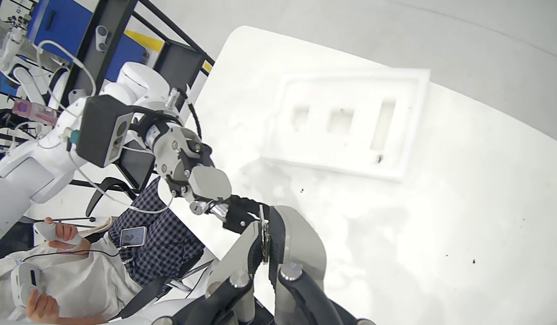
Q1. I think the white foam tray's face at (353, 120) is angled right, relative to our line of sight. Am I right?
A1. no

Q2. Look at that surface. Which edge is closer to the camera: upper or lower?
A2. the lower edge

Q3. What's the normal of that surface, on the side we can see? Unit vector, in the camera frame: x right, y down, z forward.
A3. [-0.43, -0.28, -0.86]

